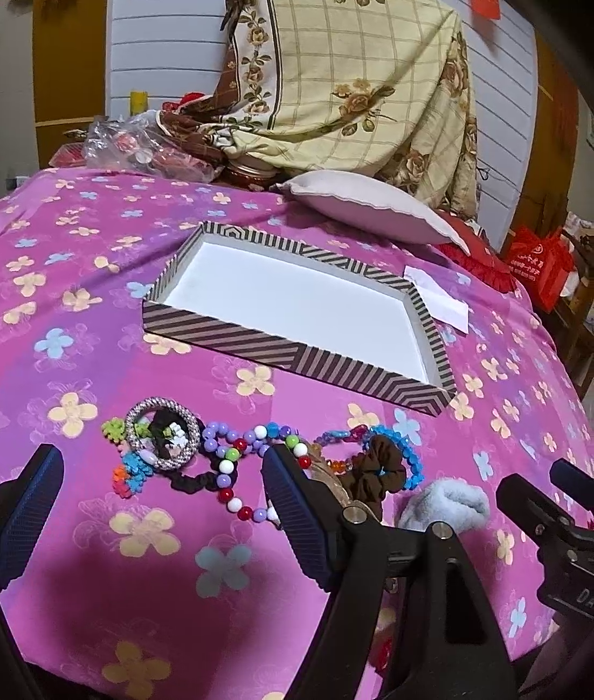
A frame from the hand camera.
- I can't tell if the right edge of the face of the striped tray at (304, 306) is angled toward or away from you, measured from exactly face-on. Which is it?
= Away
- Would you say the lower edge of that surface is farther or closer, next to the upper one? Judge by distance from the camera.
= Closer
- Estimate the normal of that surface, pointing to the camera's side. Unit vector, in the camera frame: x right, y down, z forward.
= [0.31, -0.71, -0.64]
